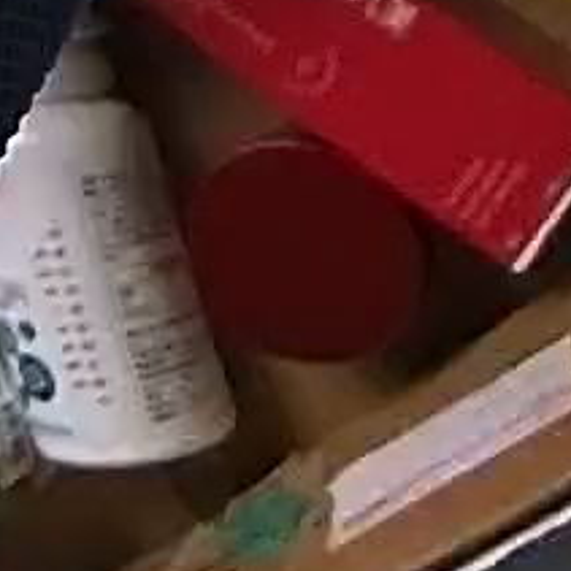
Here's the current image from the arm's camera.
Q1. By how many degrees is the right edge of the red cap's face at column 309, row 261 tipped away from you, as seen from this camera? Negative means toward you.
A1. -16

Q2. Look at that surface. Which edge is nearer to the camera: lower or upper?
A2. upper

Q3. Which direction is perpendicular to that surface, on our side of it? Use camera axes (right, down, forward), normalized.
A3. [-0.27, 0.29, -0.92]

